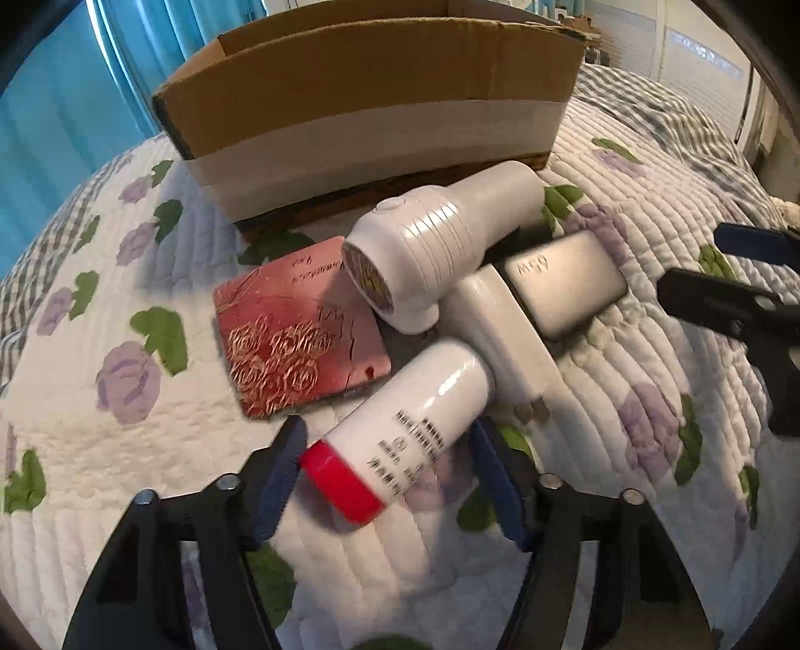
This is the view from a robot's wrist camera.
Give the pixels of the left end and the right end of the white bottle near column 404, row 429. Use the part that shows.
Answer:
column 326, row 497 and column 478, row 356
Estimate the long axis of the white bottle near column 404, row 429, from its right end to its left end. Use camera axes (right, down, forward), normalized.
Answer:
[-0.71, 0.57, -0.41]
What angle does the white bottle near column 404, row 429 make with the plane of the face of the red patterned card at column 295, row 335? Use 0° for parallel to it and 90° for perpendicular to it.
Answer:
15 degrees
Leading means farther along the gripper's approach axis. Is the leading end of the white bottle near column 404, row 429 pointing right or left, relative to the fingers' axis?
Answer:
Right
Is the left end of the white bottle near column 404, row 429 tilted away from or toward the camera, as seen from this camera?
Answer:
Toward
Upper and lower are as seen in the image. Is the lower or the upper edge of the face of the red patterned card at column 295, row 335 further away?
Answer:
Upper
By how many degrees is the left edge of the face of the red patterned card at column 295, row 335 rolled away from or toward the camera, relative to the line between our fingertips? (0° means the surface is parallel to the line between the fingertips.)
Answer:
1 degree away
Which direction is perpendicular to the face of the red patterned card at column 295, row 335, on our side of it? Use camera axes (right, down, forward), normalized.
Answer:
[0.04, -0.20, -0.98]
